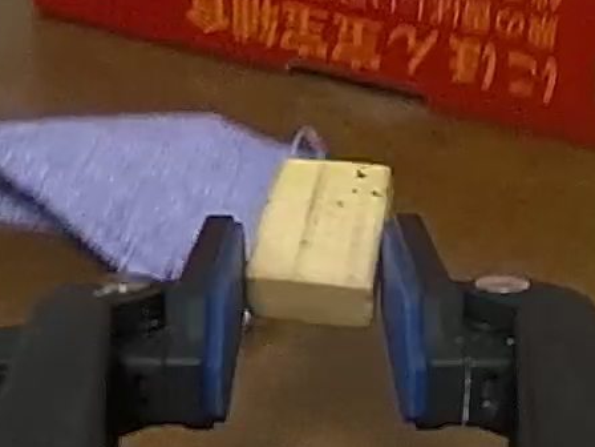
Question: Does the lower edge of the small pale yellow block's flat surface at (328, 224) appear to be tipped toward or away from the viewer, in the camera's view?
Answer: Toward

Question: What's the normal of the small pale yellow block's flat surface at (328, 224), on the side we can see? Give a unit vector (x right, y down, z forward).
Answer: [-0.02, -0.70, -0.71]

